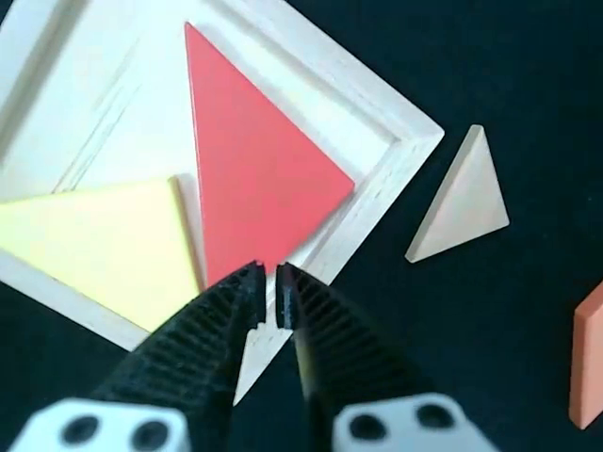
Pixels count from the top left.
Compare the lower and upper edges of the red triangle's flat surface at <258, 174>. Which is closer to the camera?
upper
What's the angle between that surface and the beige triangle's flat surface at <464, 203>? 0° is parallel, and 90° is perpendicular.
1 degree
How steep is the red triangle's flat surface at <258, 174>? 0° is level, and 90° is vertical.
0 degrees
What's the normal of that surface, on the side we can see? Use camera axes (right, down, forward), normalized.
[0.07, 0.28, -0.96]
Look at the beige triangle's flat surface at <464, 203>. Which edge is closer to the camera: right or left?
left
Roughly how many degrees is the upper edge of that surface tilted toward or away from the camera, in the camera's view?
14 degrees toward
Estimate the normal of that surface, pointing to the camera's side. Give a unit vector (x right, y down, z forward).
[0.08, 0.26, -0.96]
